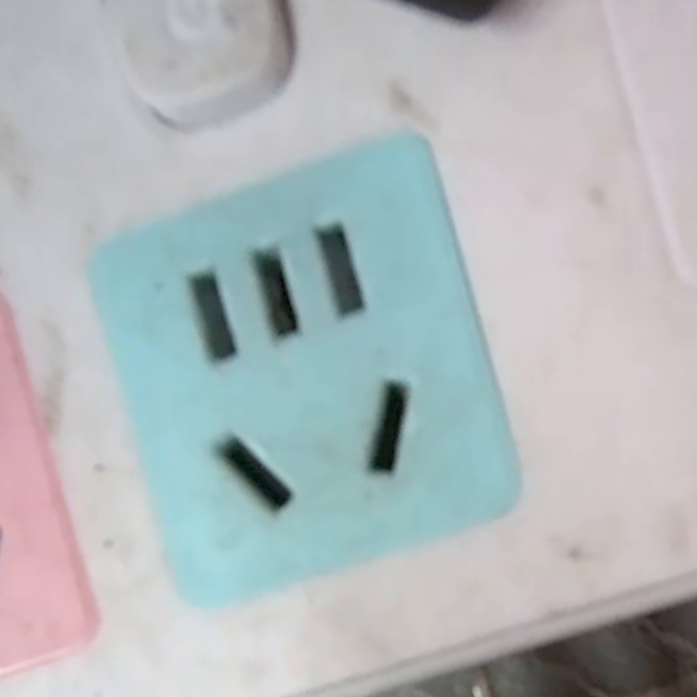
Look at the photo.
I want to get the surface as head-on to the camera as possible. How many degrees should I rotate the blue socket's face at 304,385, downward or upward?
Turn it 8 degrees down
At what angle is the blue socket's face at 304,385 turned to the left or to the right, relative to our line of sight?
18 degrees left
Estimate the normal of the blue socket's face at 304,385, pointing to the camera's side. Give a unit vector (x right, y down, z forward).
[-0.26, -0.18, -0.95]
